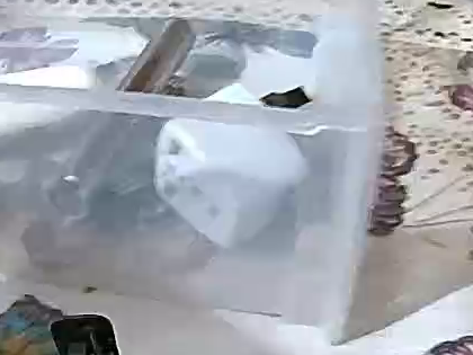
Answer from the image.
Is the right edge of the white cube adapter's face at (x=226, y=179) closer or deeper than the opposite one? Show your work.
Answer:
Normal (right, down, forward): (-0.18, 0.67, -0.72)
Result: Closer.
